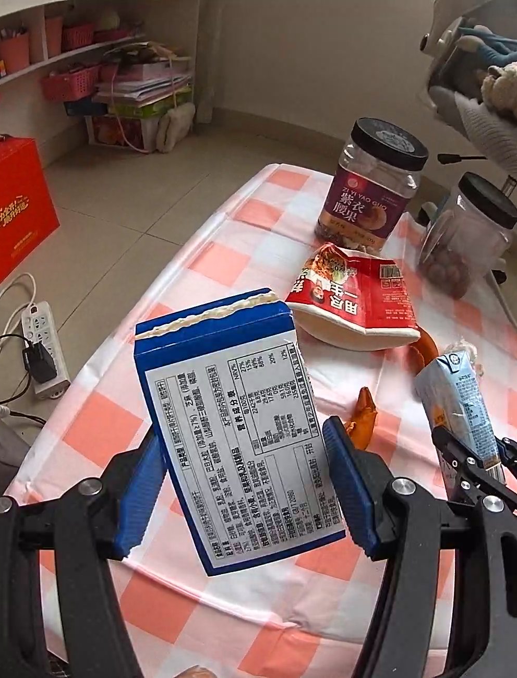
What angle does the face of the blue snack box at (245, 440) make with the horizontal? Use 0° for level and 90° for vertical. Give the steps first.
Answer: Normal (right, down, forward): [0.10, -0.13, -0.99]
Up: [0.14, -0.51, -0.85]
Result: 24°.
